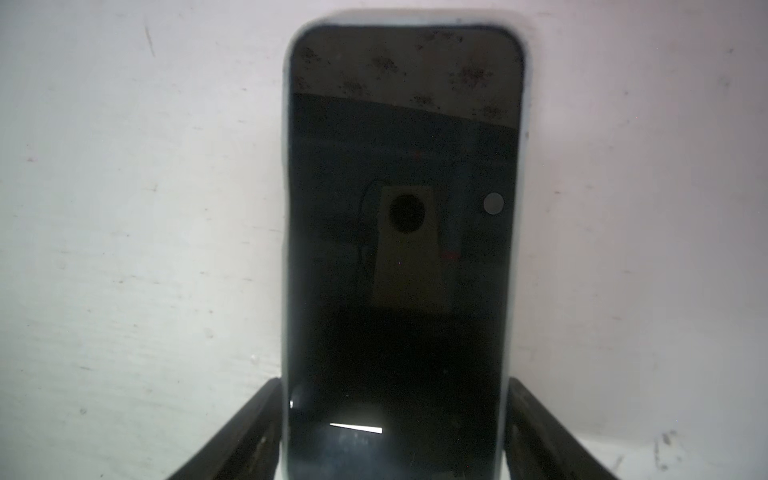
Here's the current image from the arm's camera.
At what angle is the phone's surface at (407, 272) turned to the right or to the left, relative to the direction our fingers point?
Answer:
4 deg left.
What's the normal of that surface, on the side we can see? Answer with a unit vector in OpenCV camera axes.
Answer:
[-0.07, 0.05, -1.00]
